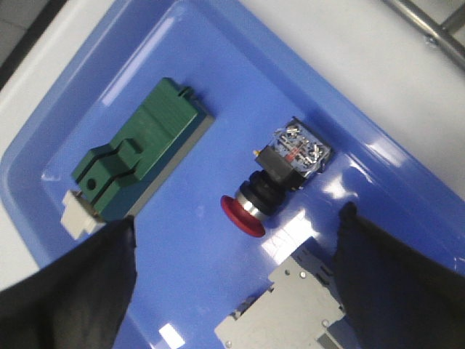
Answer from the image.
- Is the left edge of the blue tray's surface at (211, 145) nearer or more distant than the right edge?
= More distant.
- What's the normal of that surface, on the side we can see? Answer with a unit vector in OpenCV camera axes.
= x=-0.37, y=0.01, z=-0.93
